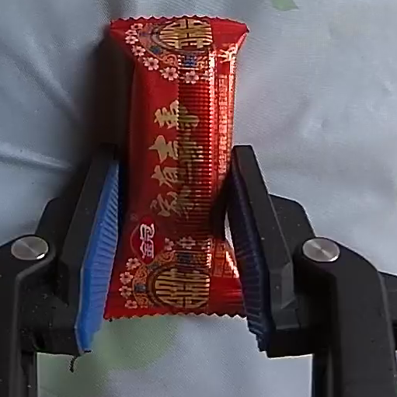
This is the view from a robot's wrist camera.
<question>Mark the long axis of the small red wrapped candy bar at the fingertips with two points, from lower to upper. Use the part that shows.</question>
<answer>(173, 323) and (180, 15)</answer>
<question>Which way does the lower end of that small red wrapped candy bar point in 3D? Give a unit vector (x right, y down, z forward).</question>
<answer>[-0.02, 0.99, 0.14]</answer>
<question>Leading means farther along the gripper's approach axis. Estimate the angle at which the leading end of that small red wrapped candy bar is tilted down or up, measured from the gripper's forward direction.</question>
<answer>Up by 63 degrees</answer>
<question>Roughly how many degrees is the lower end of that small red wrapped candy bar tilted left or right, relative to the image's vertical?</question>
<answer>Left by 1 degree</answer>
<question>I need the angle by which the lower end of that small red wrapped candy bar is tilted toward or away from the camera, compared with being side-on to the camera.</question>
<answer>Away from the camera by 5 degrees</answer>
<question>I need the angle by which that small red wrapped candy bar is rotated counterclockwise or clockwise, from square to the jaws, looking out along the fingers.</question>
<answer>Clockwise by 1 degree</answer>
